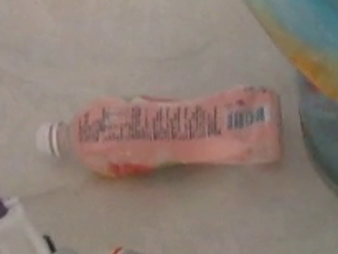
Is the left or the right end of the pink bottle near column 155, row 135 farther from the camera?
Left
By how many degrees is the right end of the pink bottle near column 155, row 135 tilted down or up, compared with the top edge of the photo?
Up by 2°
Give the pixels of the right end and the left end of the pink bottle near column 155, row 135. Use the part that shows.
column 281, row 130 and column 36, row 140
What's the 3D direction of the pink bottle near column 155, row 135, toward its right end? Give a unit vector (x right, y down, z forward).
(0.99, -0.05, -0.16)
